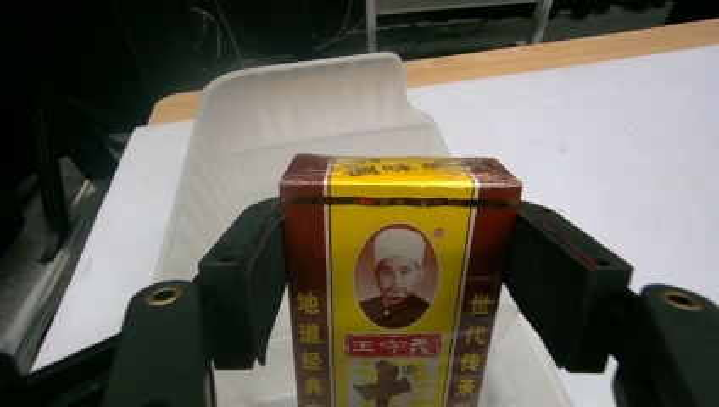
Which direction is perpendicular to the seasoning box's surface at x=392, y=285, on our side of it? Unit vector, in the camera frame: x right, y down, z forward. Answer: [-0.01, 0.33, -0.94]
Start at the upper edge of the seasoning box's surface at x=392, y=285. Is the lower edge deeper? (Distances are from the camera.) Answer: yes
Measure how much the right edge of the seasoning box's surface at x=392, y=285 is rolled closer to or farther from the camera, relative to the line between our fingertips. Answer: 0 degrees
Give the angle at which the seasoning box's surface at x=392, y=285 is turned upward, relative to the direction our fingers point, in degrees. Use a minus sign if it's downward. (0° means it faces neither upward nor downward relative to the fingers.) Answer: -2
